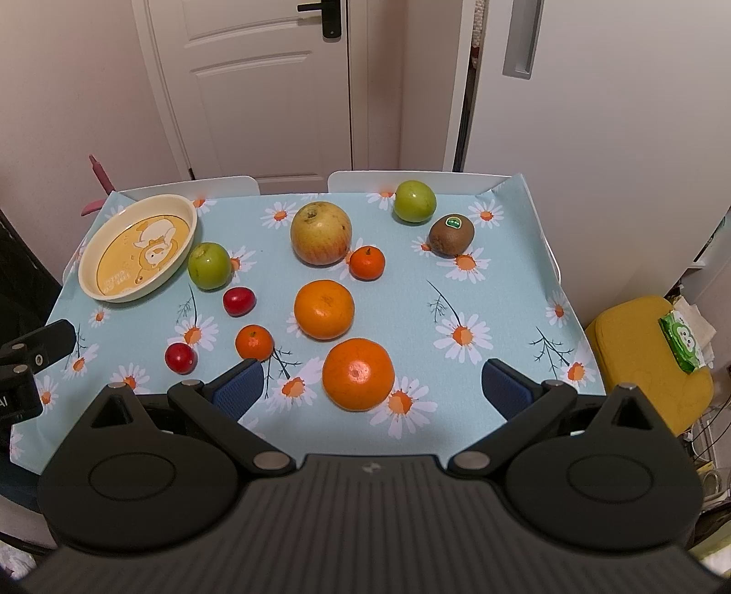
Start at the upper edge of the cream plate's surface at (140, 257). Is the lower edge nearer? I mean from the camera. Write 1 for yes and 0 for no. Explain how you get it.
Normal (right, down, forward): (0.00, -0.59, -0.81)
Result: 1
